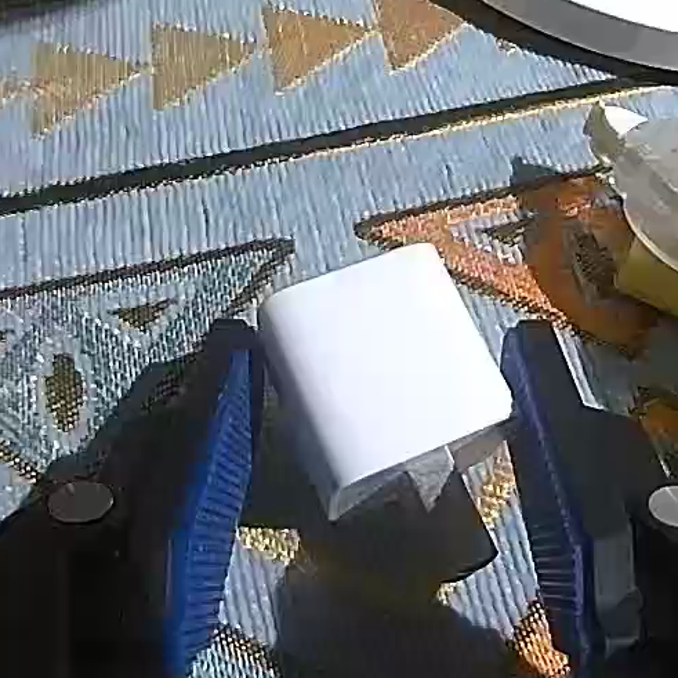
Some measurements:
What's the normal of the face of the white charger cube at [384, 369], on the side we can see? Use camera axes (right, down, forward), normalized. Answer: [0.05, -0.37, -0.93]
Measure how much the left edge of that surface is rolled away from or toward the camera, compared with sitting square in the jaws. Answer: 4° toward
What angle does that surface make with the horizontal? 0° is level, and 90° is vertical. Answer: 4°
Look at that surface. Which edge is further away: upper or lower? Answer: upper
